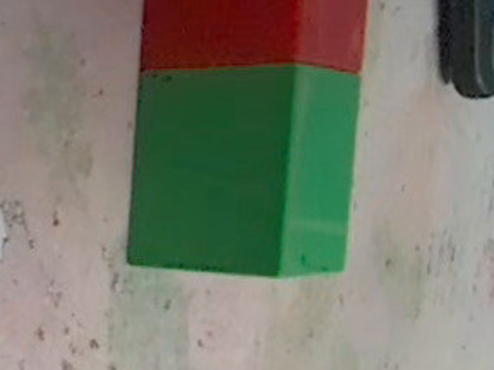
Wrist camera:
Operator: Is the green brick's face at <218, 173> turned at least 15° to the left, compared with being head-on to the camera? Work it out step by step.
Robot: Normal (right, down, forward): x=-0.38, y=-0.01, z=-0.92
Result: Yes.
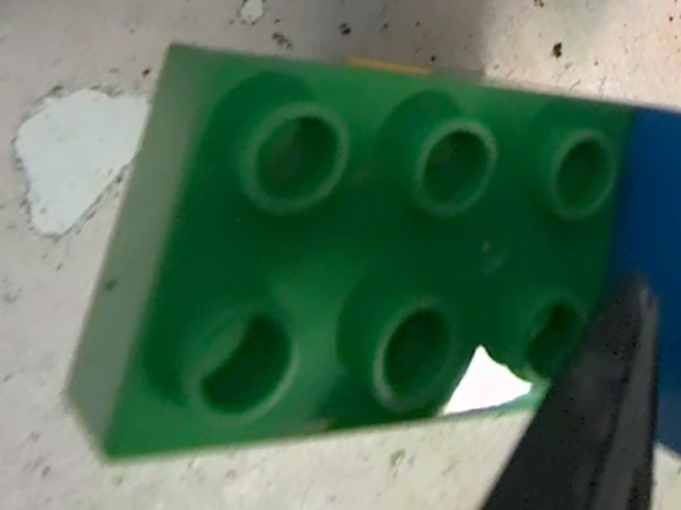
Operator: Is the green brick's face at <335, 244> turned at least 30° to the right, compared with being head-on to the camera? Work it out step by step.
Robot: Normal (right, down, forward): x=0.30, y=0.24, z=-0.92
Result: No.
